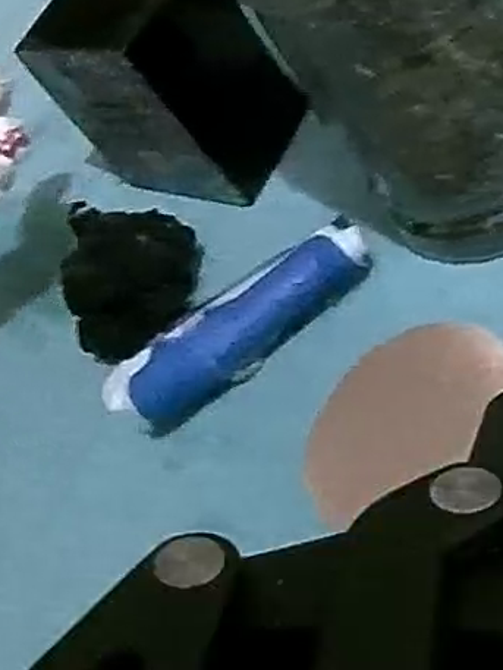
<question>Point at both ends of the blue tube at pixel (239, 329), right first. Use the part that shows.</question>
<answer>(363, 235) and (118, 423)</answer>
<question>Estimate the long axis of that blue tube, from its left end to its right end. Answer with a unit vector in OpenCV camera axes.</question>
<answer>(0.79, -0.60, -0.14)</answer>
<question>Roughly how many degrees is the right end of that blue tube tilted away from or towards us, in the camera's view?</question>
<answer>towards by 8°</answer>
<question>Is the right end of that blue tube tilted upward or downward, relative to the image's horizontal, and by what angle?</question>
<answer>up by 37°</answer>
